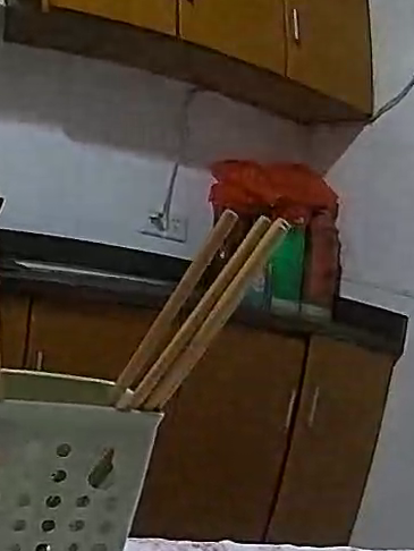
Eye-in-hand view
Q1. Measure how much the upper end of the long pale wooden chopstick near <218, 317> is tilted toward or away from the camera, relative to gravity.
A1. toward by 10 degrees

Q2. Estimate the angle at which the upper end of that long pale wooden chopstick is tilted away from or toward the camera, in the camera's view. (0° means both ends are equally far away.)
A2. toward by 12 degrees

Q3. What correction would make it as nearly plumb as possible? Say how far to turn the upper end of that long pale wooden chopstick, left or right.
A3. turn it left by 25 degrees

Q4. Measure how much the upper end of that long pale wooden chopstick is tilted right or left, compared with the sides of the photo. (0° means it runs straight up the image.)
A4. right by 34 degrees

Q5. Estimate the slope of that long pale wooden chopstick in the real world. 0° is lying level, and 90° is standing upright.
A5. 64 degrees

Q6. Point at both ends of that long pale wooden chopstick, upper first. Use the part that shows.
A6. <282, 219> and <150, 413>

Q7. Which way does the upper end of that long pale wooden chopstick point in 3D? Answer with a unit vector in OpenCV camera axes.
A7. [0.56, -0.81, -0.16]

